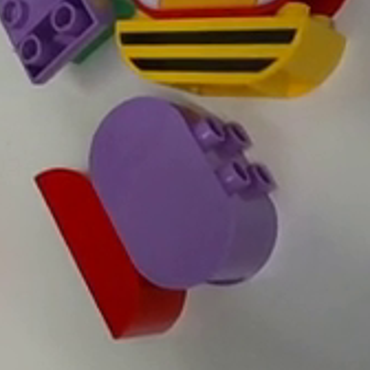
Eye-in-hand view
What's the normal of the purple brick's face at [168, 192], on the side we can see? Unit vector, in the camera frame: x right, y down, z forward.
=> [-0.48, -0.07, -0.88]
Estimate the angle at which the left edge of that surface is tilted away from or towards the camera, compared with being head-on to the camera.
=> away from the camera by 30 degrees
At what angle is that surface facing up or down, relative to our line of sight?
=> up by 4 degrees
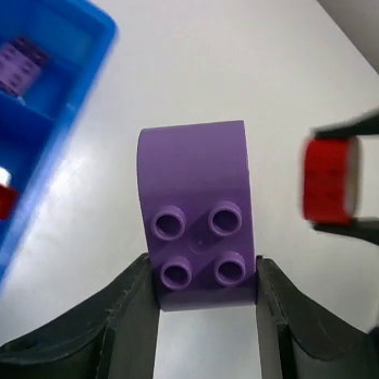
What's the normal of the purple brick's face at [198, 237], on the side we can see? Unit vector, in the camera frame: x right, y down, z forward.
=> [-0.06, 0.23, -0.97]
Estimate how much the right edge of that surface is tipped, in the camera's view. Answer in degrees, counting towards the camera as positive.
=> 3
